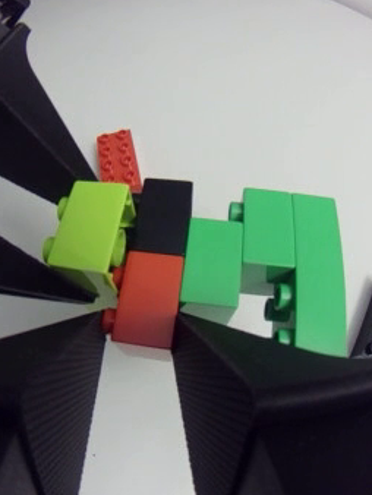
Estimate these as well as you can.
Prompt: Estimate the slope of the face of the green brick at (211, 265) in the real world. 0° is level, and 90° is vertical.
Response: 3 degrees

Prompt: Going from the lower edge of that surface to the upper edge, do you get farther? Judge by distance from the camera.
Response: yes

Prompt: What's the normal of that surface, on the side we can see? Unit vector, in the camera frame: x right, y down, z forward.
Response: x=0.00, y=-0.46, z=-0.89

